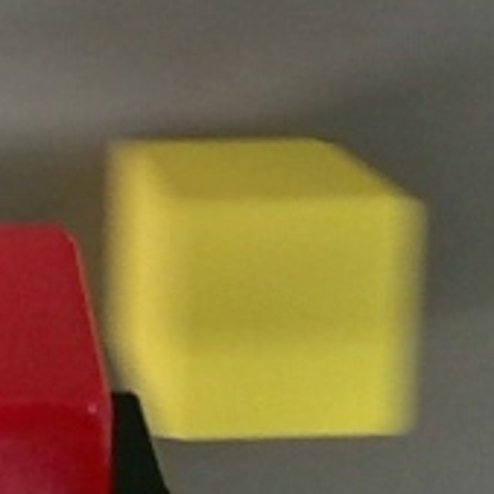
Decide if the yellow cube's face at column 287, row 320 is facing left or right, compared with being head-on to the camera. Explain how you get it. Normal (right, down, forward): x=0.22, y=0.25, z=-0.94
Result: Right.
